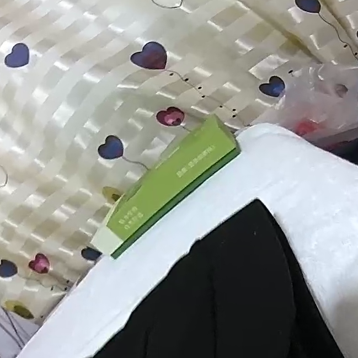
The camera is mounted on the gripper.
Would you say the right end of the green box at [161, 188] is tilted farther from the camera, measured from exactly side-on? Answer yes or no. no
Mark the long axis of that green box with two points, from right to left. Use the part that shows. [228, 128] and [100, 253]
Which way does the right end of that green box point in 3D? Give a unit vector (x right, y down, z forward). (0.71, -0.69, -0.16)
